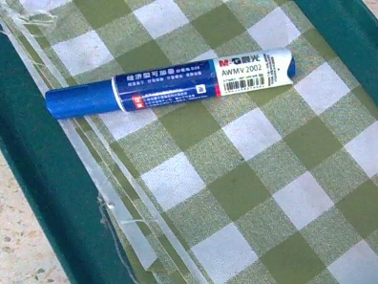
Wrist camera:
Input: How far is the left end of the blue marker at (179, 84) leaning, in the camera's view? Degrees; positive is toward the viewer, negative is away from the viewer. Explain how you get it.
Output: Ends: left (47, 107); right (295, 64)
Axis, right to left (right, down, forward): x=-0.97, y=0.22, z=0.09
Result: -5
